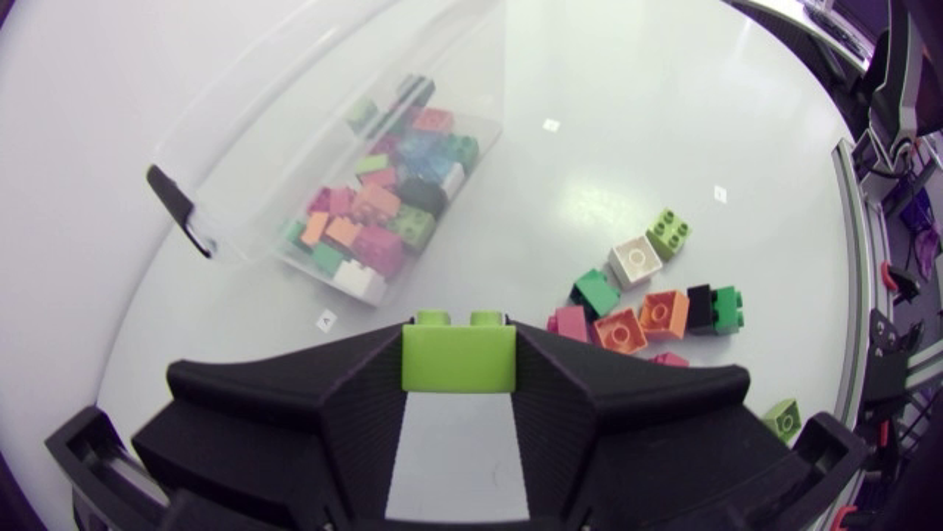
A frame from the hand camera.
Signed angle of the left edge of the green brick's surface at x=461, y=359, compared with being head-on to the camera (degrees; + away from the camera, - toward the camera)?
1
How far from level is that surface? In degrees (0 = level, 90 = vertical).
19°.
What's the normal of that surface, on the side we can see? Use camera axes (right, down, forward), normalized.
(0.01, -0.12, -0.99)
